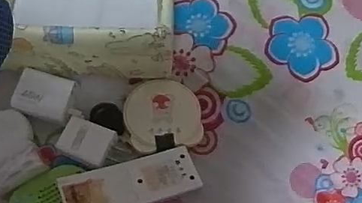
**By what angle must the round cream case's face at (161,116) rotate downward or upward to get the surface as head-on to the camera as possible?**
Turn it downward by 20°

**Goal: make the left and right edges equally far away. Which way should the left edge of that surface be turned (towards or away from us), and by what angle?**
Turn it towards us by 2°

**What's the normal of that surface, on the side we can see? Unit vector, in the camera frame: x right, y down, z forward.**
[0.00, -0.38, -0.93]

